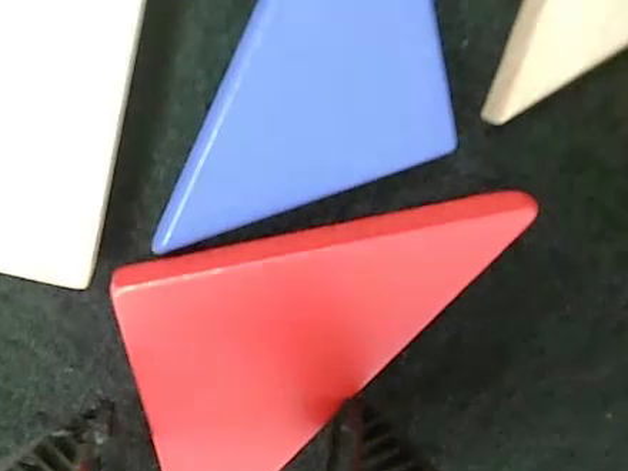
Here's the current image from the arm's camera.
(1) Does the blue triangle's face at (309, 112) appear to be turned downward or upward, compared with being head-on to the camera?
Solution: down
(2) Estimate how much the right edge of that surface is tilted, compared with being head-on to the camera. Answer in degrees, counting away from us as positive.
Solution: 7
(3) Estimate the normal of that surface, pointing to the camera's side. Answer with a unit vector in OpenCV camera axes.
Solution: [0.13, 0.37, -0.92]
